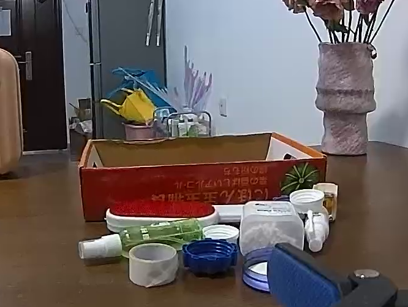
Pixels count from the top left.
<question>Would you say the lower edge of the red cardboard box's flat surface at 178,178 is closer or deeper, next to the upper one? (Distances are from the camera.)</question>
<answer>deeper</answer>
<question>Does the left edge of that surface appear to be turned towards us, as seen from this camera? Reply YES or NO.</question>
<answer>YES</answer>
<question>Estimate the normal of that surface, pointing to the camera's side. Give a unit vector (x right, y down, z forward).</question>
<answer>[0.21, 0.24, -0.95]</answer>
